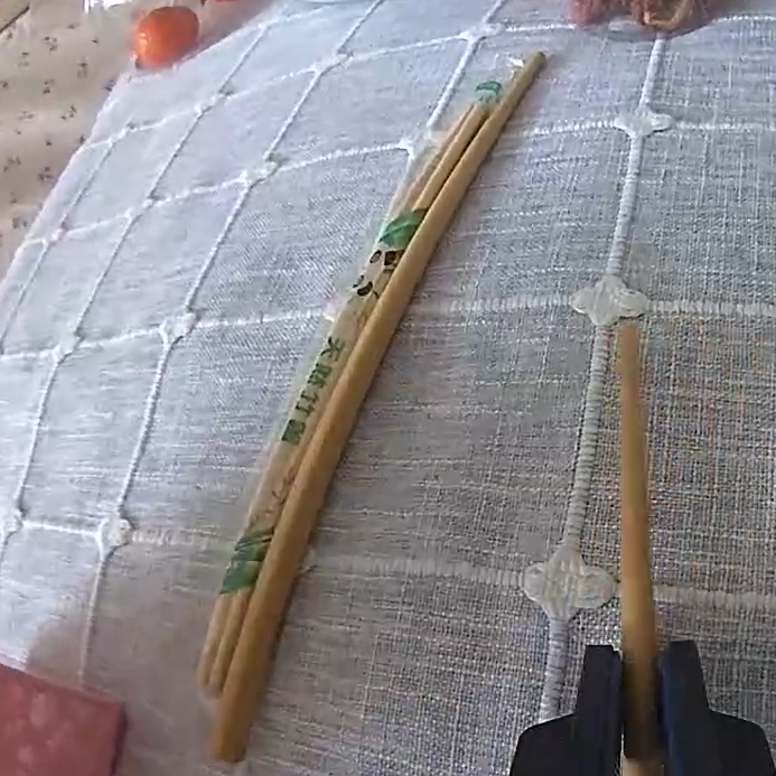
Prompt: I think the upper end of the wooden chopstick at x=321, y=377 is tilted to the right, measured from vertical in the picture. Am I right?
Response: Yes

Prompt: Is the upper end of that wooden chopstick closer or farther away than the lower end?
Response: Farther away

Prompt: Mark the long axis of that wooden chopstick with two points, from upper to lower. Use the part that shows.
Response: x=486, y=87 and x=205, y=689

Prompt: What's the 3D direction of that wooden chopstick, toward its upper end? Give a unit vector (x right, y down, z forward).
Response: x=0.38, y=-0.86, z=0.35

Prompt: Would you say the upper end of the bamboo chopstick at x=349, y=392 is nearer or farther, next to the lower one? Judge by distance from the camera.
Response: Farther

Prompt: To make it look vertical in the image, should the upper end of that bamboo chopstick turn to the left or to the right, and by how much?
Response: Turn it 24 degrees to the left

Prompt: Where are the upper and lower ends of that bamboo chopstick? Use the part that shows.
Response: x=539, y=52 and x=221, y=760

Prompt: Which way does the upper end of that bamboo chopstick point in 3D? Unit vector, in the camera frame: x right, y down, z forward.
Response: x=0.38, y=-0.86, z=0.36

